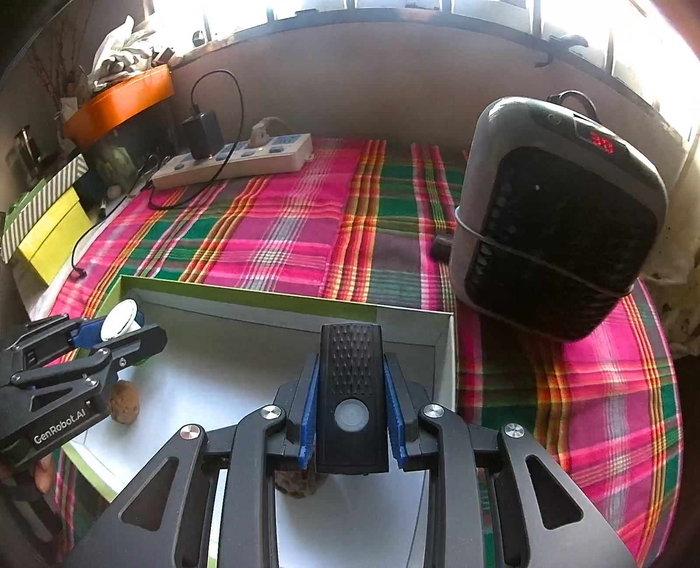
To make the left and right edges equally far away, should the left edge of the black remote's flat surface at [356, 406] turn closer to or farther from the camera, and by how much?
turn it farther from the camera by 2 degrees

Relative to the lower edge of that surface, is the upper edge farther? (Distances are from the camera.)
yep

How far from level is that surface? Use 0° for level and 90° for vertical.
5 degrees

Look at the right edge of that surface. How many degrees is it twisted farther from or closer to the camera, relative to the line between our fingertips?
0 degrees

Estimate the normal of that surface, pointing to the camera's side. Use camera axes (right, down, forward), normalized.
[0.01, -0.60, -0.80]

